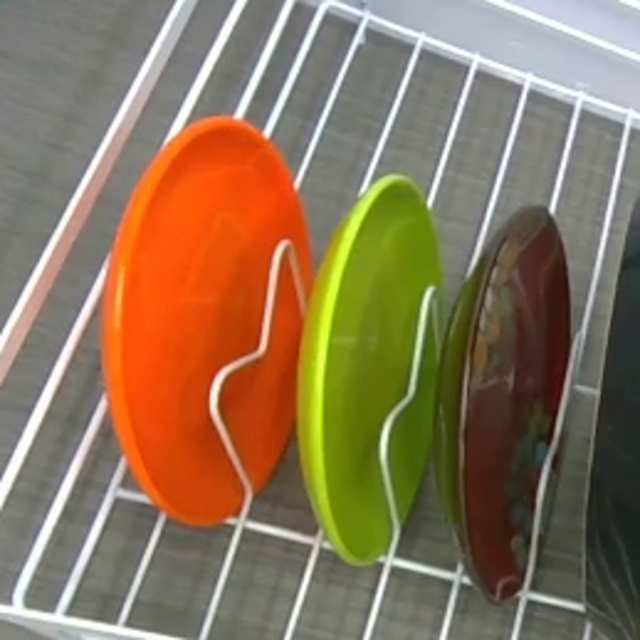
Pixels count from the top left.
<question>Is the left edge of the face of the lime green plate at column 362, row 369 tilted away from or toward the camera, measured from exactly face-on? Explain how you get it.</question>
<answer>Normal (right, down, forward): [0.93, 0.09, -0.36]
Result: Toward</answer>
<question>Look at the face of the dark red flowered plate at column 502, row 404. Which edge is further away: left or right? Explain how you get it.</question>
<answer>Normal (right, down, forward): [0.89, 0.04, -0.45]
Result: Right</answer>
